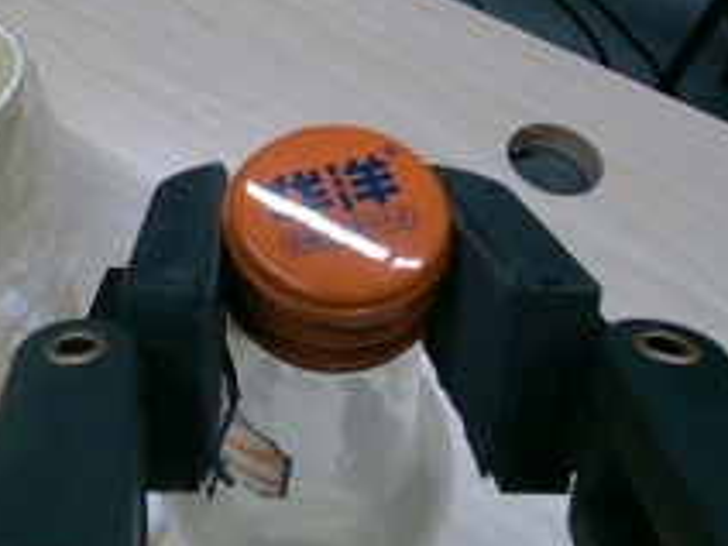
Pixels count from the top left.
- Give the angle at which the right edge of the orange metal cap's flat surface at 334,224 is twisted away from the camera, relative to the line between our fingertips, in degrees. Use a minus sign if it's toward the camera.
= 0
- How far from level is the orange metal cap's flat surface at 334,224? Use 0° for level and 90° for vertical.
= 3 degrees
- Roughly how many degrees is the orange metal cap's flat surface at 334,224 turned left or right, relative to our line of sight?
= right by 6 degrees
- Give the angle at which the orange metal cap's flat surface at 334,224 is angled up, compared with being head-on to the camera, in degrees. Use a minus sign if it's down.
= 38
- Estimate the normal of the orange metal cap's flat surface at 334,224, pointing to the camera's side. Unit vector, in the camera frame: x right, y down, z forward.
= (0.11, -0.56, -0.82)
